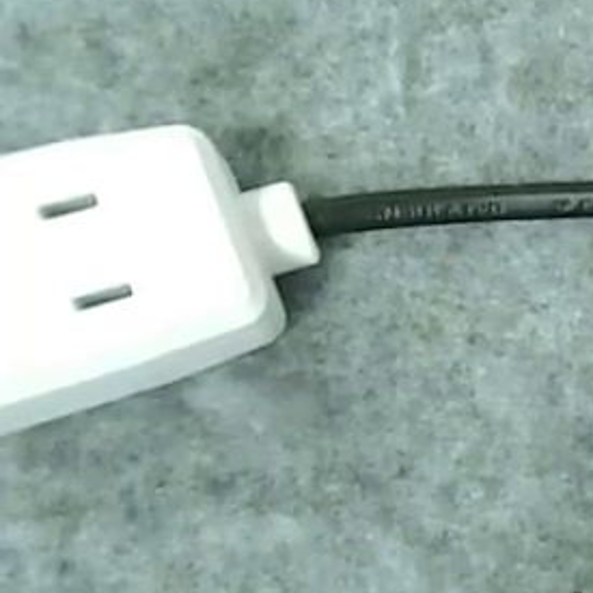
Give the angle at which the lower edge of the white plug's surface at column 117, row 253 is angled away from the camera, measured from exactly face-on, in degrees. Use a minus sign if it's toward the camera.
-13
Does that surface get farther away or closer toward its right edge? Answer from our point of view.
Closer
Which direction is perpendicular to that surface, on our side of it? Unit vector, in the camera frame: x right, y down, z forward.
x=-0.10, y=-0.18, z=-0.98
